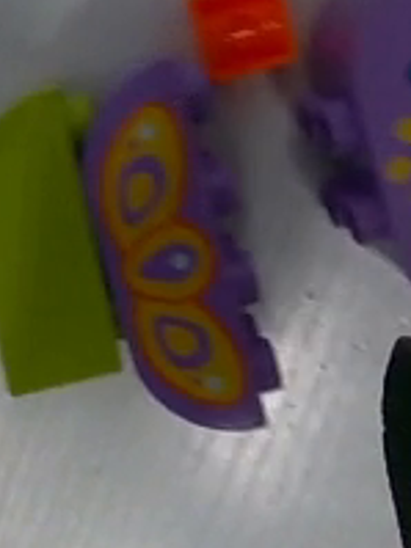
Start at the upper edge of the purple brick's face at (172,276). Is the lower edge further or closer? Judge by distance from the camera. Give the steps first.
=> Normal (right, down, forward): (0.10, 0.23, -0.97)
Result: further
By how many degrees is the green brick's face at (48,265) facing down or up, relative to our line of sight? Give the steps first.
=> Normal (right, down, forward): (0.07, 0.24, -0.97)
Result: down by 13 degrees
